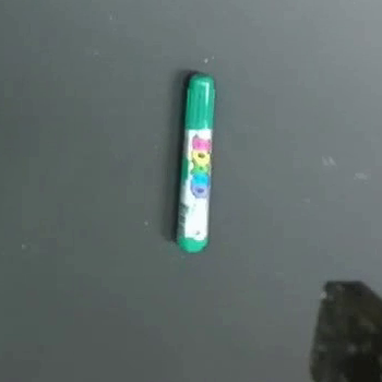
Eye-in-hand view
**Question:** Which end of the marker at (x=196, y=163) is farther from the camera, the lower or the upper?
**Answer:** The lower end.

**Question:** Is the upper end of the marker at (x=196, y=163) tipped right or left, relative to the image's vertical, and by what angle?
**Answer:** 3° right.

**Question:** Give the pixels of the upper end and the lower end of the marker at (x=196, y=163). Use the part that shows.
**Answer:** (x=200, y=73) and (x=192, y=251)

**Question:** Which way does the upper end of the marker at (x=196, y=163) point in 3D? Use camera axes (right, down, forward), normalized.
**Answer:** (0.04, -0.94, -0.34)

